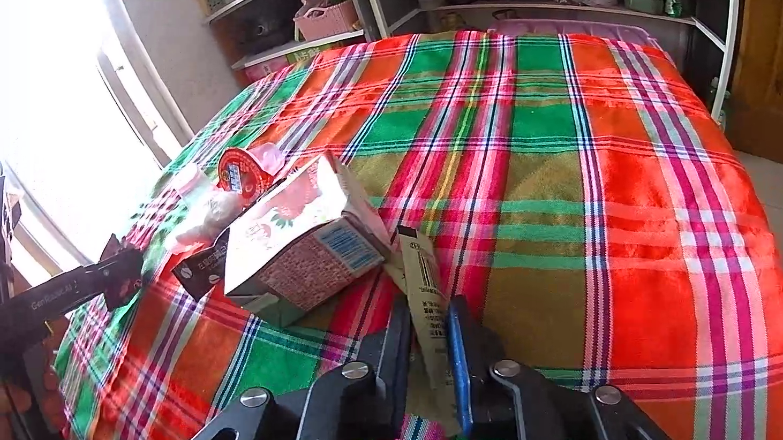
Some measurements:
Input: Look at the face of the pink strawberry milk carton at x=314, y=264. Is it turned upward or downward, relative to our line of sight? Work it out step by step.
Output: Normal (right, down, forward): [0.28, 0.57, -0.77]
Result: Downward.
